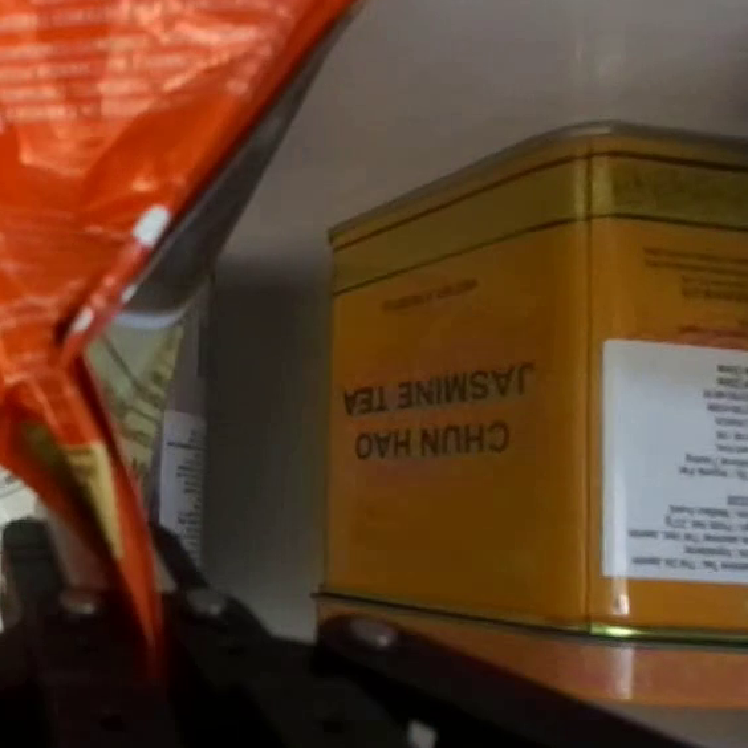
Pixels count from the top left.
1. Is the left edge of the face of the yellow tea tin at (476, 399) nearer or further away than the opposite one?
further away
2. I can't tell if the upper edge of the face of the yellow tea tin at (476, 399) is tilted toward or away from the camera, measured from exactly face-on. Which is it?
away
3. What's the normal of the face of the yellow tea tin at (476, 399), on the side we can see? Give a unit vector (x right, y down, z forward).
[-0.77, -0.12, -0.63]
